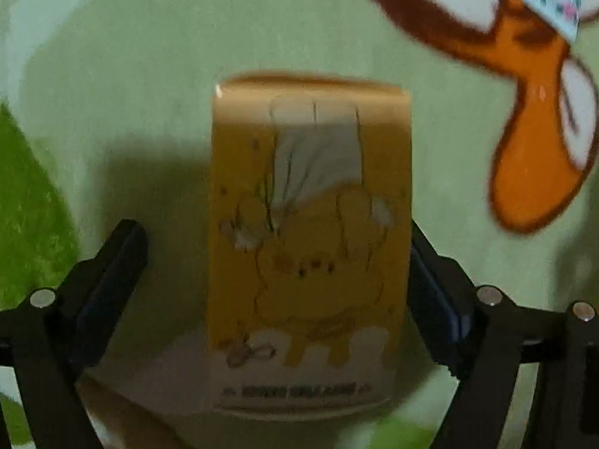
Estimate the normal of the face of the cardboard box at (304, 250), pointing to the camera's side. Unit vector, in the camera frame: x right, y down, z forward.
[0.12, 0.16, -0.98]
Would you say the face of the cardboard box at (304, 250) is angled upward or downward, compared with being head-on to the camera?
Down
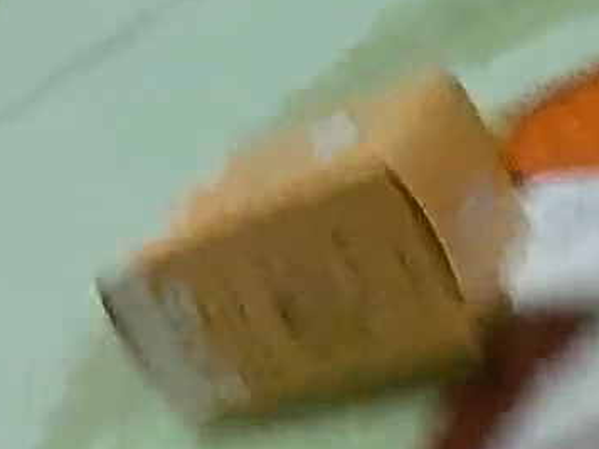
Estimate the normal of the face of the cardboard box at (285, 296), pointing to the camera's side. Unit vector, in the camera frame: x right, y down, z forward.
[-0.41, 0.38, -0.83]
